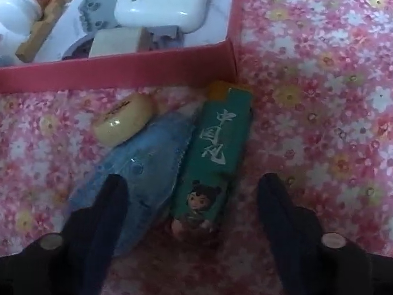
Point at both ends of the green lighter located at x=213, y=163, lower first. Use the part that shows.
x=188, y=239 and x=236, y=85
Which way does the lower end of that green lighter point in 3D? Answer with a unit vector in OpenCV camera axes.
[-0.30, 0.89, -0.35]
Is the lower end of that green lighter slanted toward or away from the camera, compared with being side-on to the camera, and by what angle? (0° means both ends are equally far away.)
Toward by 20 deg.
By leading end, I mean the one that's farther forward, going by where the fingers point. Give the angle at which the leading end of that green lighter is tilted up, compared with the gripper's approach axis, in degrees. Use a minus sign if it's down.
46
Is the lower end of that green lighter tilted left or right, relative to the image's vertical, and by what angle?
Left by 17 deg.
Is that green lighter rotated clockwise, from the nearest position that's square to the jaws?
Yes.
